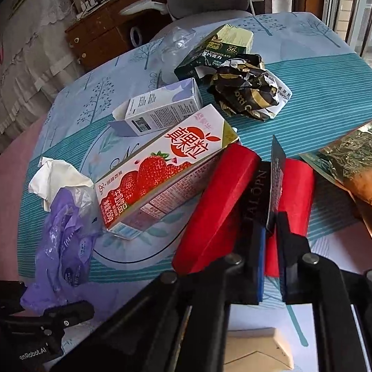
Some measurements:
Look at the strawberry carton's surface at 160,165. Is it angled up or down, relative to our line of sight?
up
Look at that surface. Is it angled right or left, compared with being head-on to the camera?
left
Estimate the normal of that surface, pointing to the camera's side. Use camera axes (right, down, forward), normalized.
x=-0.34, y=-0.36, z=-0.87
